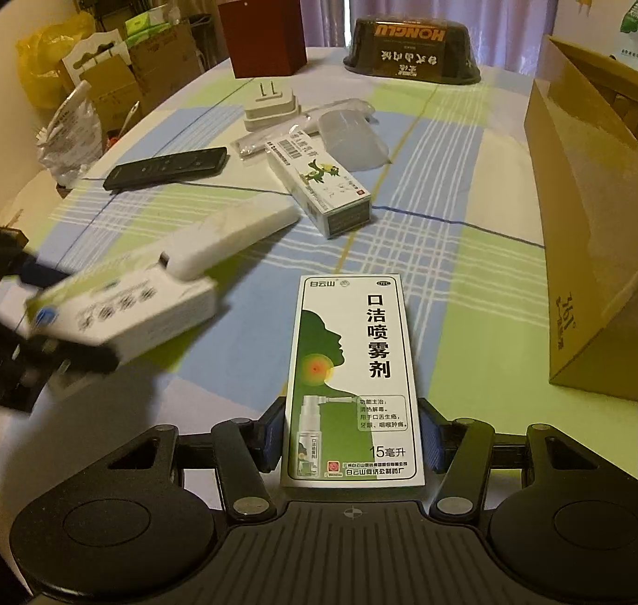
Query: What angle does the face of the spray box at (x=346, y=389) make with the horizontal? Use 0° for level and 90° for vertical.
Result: 1 degree
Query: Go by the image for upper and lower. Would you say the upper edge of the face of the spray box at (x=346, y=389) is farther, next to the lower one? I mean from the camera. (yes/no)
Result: yes
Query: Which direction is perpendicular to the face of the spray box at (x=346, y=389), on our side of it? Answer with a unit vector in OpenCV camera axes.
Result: x=-0.10, y=-0.56, z=-0.82
